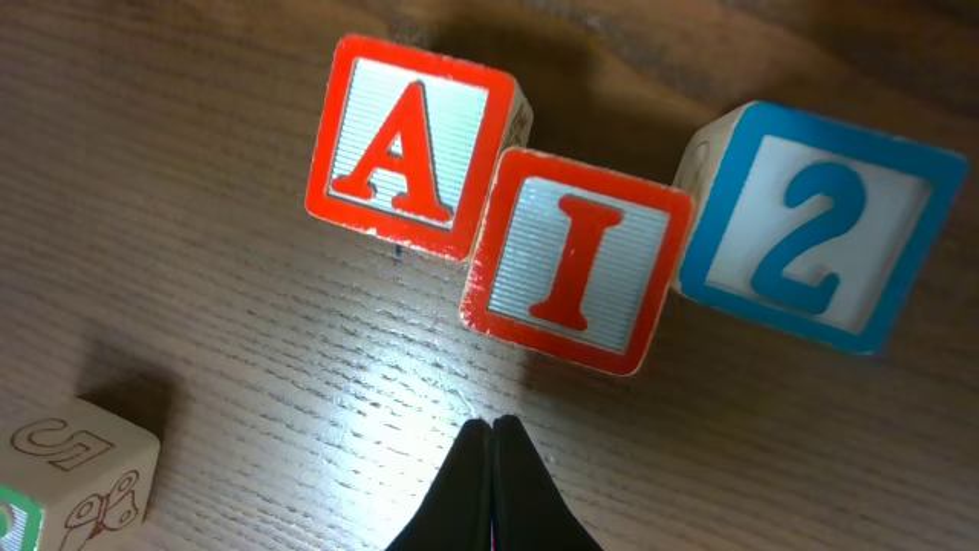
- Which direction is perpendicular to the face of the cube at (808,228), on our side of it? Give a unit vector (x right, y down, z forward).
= x=-0.17, y=0.15, z=-0.97
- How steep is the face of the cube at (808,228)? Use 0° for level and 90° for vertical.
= 0 degrees
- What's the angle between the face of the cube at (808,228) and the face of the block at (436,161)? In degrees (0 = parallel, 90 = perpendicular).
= 1 degree
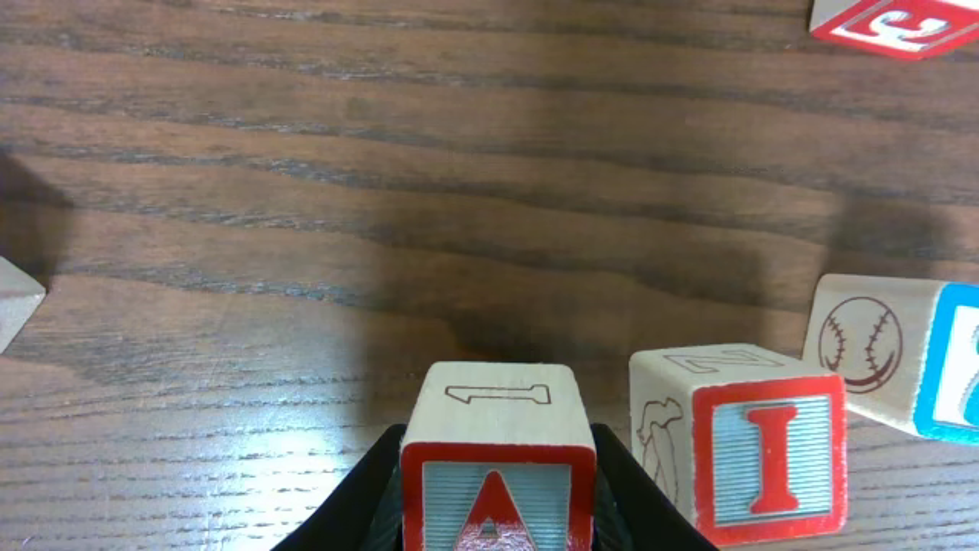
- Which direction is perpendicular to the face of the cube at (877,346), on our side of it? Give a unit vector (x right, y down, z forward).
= x=-0.98, y=-0.19, z=-0.10
